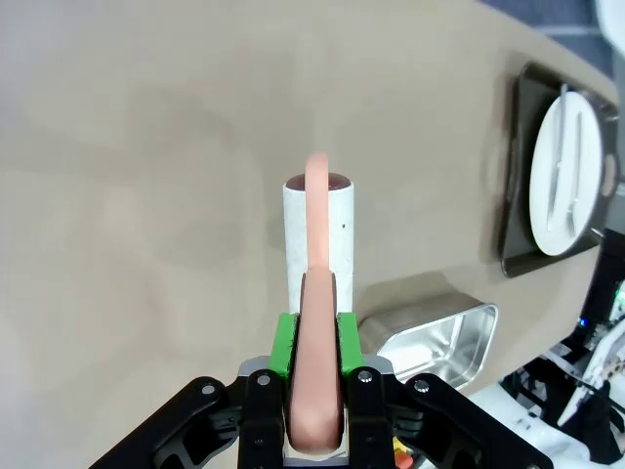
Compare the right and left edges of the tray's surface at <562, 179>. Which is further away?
the right edge
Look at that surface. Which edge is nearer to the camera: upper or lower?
the upper edge
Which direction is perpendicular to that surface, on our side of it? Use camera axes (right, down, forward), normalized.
[0.39, 0.29, -0.87]
